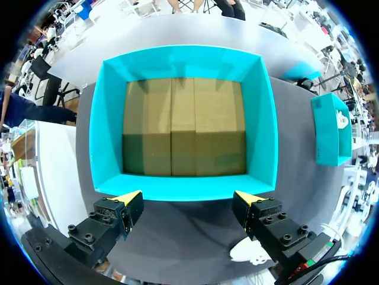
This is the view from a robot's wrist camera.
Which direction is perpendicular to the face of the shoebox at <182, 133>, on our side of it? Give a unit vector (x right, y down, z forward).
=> [0.02, -0.02, -1.00]
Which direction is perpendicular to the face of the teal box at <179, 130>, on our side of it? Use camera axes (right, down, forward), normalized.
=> [0.02, -0.02, -1.00]
